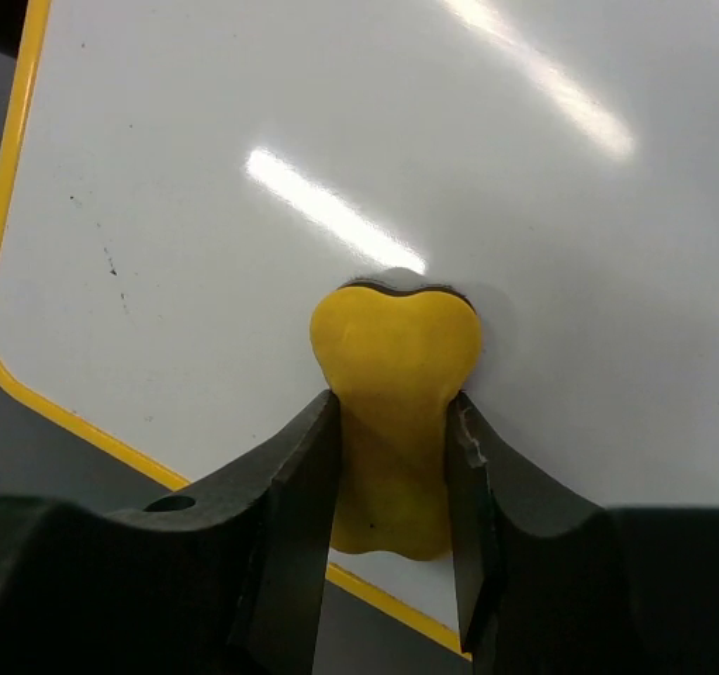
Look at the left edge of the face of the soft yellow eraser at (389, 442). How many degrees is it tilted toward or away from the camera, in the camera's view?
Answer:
5 deg away from the camera.
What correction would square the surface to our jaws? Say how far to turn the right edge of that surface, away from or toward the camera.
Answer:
Turn it 1 deg away from the camera.
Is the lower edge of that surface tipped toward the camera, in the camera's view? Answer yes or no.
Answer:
No.
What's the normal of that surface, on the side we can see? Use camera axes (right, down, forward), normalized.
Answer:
x=-0.13, y=0.31, z=-0.94
